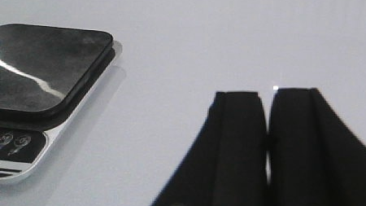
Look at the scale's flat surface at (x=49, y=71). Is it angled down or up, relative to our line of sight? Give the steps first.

Normal (right, down, forward): x=-0.04, y=-0.78, z=-0.62
Result: up

